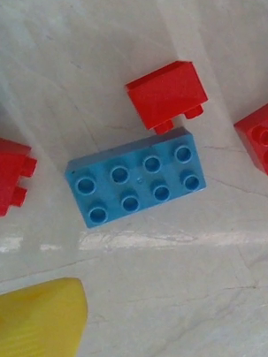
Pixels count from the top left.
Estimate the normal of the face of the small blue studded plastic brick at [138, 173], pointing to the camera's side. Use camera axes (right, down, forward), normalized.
(0.08, 0.30, -0.95)

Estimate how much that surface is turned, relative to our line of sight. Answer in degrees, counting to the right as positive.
5

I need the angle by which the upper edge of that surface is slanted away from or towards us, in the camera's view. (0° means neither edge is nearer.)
17 degrees towards

